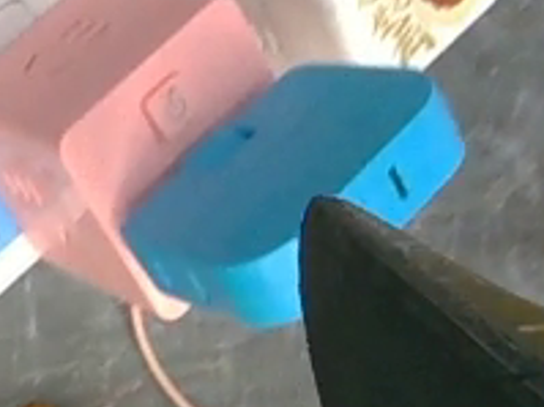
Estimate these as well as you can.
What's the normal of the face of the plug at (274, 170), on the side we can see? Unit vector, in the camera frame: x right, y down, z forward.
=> (-0.44, -0.75, -0.50)
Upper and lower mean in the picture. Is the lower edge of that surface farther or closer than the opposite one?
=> closer
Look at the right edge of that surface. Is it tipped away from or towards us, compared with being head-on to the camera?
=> towards us
